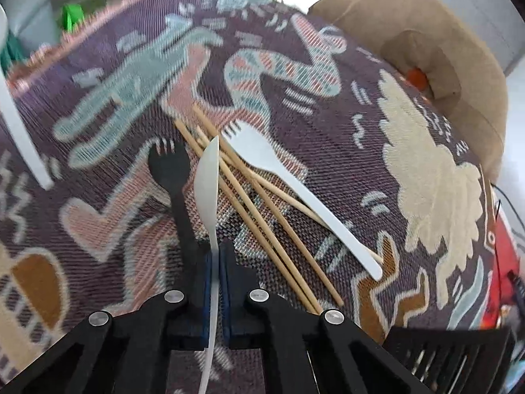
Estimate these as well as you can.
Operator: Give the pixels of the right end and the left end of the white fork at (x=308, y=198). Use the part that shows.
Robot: (x=382, y=277) and (x=228, y=124)
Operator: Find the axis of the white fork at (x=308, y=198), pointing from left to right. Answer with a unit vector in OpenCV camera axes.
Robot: [0.72, 0.69, -0.05]
